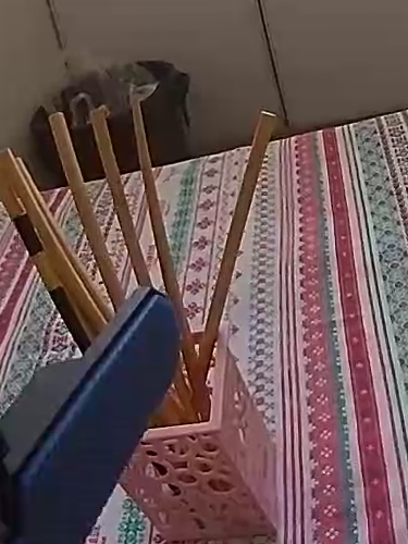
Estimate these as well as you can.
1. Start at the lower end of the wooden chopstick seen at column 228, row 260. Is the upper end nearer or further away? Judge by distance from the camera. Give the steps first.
Ends: upper column 270, row 112; lower column 193, row 408
Axis, lower to upper (right, down, forward): x=0.25, y=-0.93, z=-0.28
Result: Nearer.
